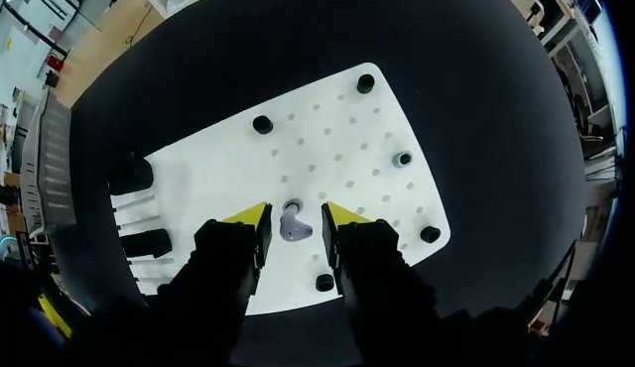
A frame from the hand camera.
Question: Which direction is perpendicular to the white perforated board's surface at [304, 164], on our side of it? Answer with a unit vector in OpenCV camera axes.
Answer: [-0.03, 0.00, -1.00]

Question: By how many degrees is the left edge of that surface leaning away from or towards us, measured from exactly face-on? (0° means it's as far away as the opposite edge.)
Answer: 5° away

